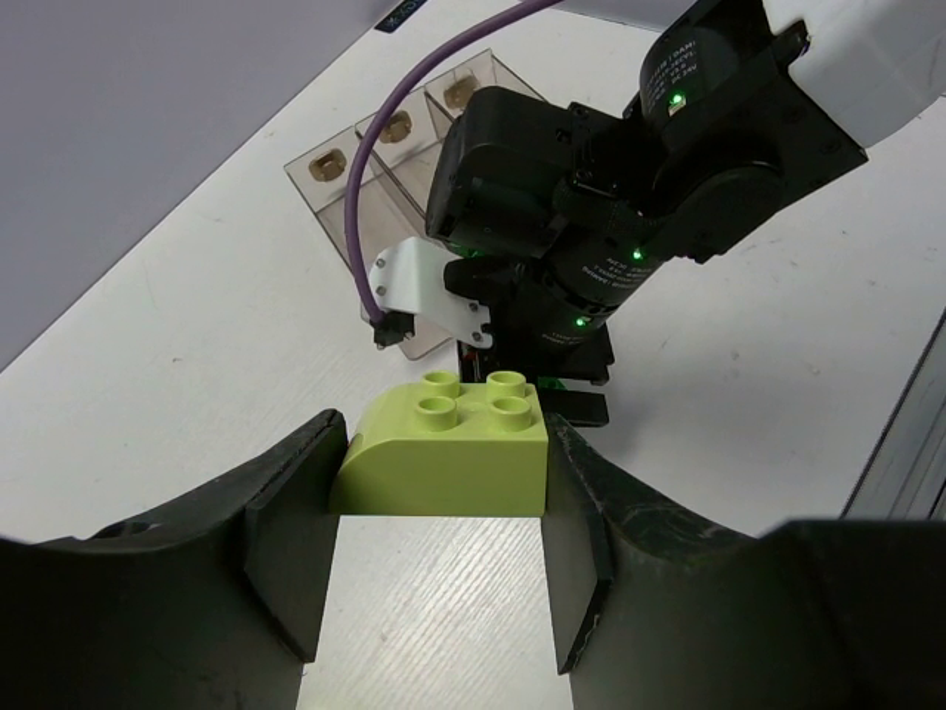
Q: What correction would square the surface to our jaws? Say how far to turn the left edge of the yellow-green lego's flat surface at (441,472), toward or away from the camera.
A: turn it 1 deg toward the camera
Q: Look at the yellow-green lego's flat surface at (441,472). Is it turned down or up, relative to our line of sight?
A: down
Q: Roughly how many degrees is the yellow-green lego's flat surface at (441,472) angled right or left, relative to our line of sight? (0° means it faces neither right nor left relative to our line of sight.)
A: 4 deg left
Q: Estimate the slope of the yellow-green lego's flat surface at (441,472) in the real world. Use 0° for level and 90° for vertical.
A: 52 deg
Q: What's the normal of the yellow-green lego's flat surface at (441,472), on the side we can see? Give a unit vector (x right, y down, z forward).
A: x=-0.02, y=0.38, z=-0.92
